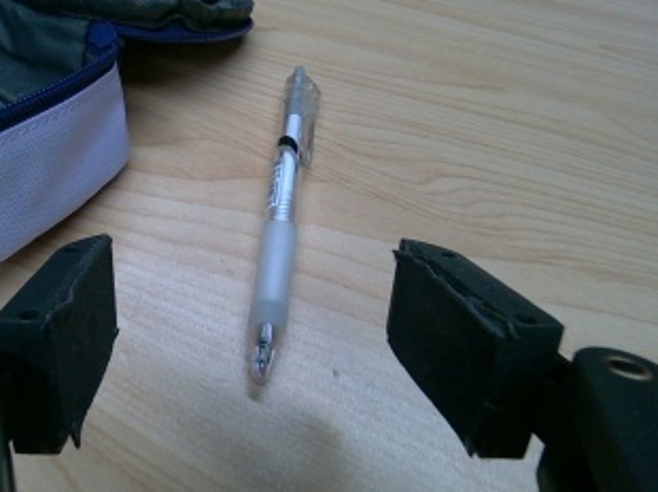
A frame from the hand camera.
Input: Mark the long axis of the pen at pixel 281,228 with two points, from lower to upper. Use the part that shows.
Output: 257,382 and 305,67
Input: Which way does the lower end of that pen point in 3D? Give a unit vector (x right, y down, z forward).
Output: [-0.06, 0.80, -0.60]
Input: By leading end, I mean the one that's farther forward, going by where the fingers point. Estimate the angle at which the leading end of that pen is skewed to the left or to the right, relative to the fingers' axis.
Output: Right by 14°
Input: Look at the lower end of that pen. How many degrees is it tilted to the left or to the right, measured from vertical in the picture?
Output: Left by 9°
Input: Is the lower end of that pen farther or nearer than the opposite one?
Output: Nearer
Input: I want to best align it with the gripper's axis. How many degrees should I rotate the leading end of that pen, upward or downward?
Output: Turn it down by 37°
